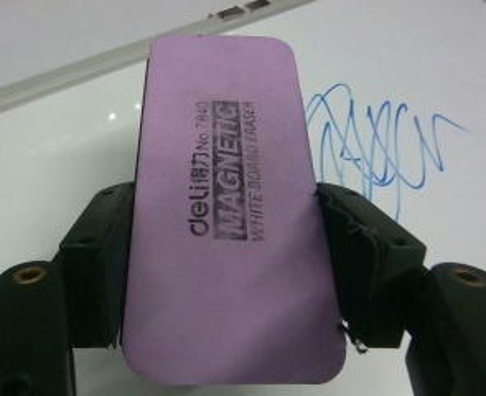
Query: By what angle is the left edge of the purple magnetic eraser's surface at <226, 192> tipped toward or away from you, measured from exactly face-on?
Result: Toward me by 7 deg
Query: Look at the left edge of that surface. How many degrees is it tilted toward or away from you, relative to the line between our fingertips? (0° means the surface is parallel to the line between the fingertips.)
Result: Toward me by 2 deg
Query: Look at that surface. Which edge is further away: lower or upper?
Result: The upper edge
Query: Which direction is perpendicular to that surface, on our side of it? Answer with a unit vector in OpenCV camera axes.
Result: x=0.16, y=-0.43, z=-0.89
